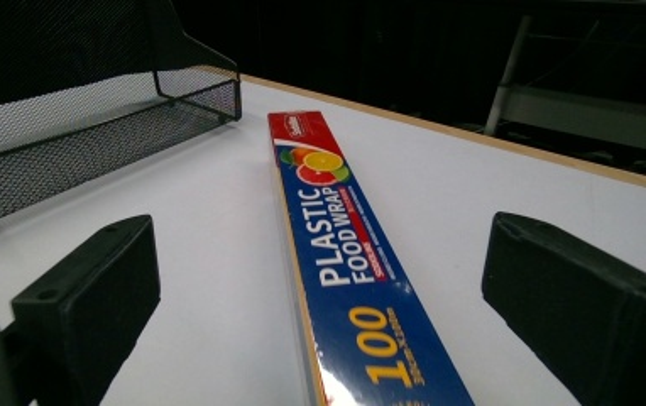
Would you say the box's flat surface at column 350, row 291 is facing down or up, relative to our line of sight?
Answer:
Up
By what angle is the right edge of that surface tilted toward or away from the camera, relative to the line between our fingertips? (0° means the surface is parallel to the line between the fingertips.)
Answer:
Toward the camera by 1°
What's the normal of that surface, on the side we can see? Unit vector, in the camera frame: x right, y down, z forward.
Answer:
(0.05, -0.83, -0.56)
